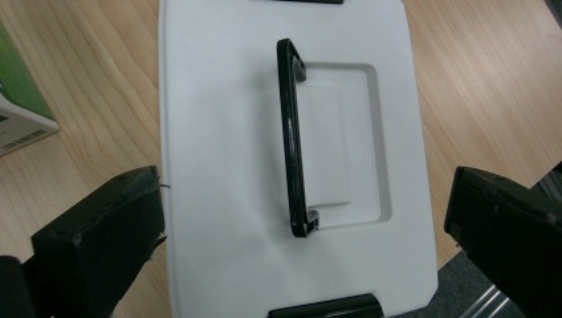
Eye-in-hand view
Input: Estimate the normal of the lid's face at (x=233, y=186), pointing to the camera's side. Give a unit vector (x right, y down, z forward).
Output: (0.22, -0.12, -0.97)
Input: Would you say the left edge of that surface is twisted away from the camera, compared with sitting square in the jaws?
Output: No.
